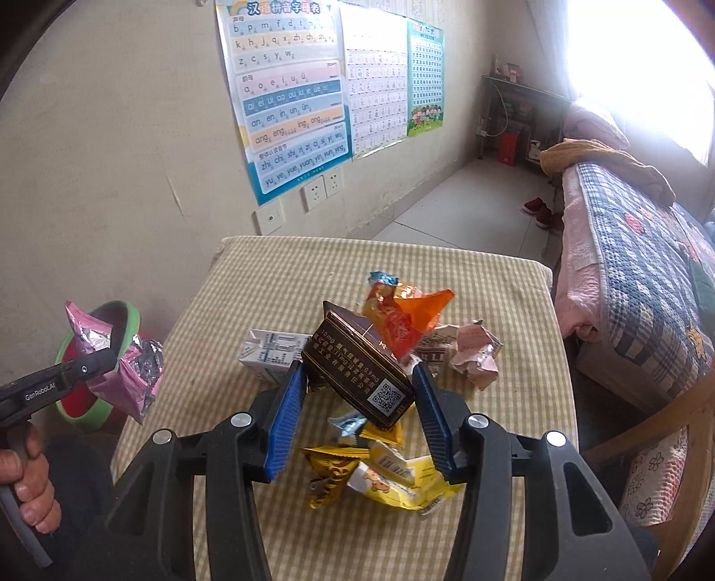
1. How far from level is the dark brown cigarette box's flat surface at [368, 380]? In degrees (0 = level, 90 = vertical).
40°.
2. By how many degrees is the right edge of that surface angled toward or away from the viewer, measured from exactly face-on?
Toward by 1°.
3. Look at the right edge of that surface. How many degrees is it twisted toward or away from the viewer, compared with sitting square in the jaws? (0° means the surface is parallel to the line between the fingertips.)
Toward by 3°.
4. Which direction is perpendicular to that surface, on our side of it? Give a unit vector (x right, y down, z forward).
x=-0.05, y=-0.05, z=-1.00
